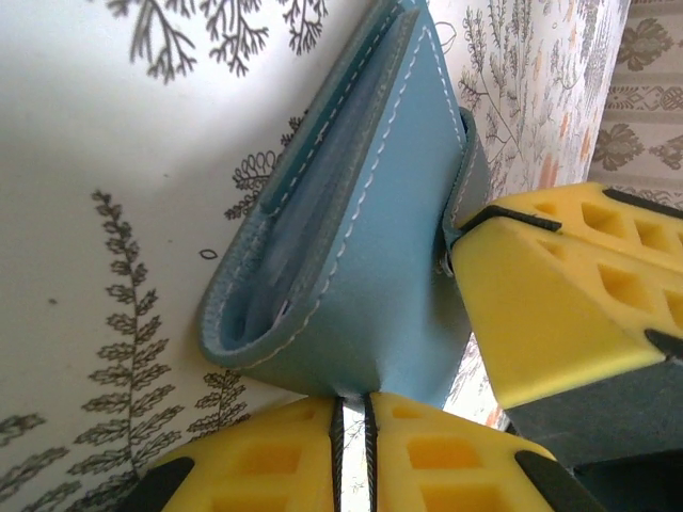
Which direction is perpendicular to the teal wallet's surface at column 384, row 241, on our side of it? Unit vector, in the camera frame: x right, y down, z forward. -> (0.82, 0.18, -0.54)
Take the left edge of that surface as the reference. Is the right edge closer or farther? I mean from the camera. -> farther
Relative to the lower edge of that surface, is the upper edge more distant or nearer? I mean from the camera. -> nearer
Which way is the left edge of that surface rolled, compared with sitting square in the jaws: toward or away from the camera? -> toward the camera
